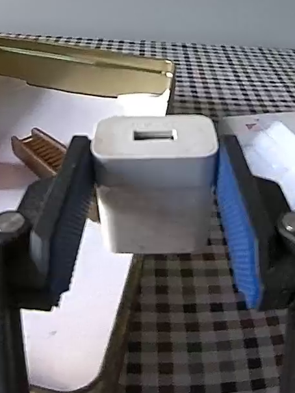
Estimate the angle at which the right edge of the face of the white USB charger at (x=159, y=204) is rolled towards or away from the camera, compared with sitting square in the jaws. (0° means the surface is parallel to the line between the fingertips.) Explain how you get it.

Normal (right, down, forward): [-0.01, 0.72, -0.70]
Line between the fingertips: [1.00, 0.00, 0.00]
Result: Towards by 1 degree

